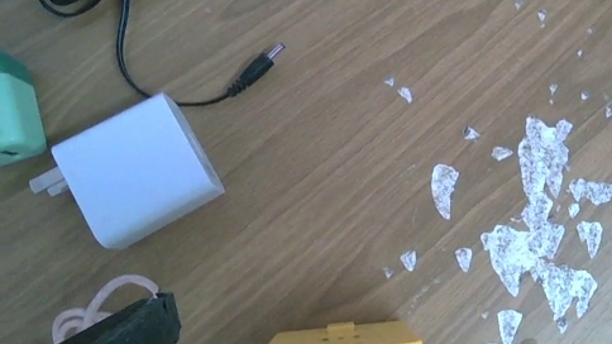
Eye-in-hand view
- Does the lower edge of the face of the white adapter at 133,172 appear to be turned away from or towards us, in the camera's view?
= Towards us.
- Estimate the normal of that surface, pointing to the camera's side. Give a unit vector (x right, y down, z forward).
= x=-0.05, y=-0.15, z=-0.99
